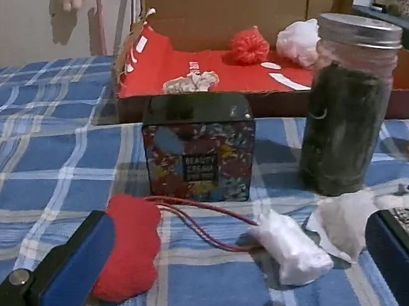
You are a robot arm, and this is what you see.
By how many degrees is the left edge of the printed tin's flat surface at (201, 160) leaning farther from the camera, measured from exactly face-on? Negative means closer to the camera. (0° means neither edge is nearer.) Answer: -4
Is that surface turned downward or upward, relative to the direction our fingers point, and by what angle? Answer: down by 15°
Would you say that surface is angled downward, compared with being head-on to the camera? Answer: yes
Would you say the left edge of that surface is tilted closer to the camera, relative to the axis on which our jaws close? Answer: yes
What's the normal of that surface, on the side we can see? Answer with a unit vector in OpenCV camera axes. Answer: x=0.06, y=0.58, z=-0.81
